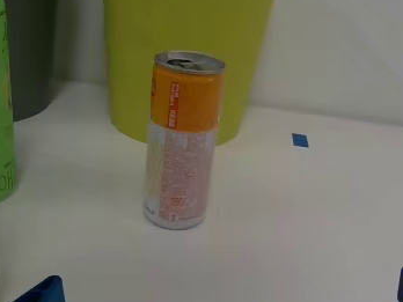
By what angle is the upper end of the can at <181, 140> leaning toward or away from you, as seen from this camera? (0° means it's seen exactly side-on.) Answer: toward by 26 degrees
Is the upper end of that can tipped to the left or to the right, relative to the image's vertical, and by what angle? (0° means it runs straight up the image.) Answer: right by 4 degrees
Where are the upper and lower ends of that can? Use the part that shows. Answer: <187, 51> and <174, 228>
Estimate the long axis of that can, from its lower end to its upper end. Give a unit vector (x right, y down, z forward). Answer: [0.08, -0.89, -0.44]
